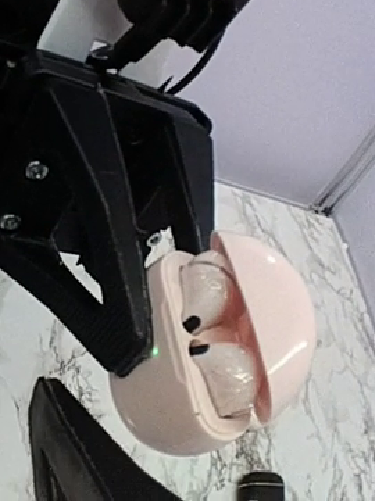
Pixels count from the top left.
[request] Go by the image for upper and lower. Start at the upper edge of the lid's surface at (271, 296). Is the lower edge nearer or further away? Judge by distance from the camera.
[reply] Nearer
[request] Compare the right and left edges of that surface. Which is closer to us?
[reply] Left
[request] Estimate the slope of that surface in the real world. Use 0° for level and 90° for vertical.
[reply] 9°
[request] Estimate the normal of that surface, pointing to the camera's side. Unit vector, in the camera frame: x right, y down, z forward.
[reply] (0.46, -0.49, -0.74)
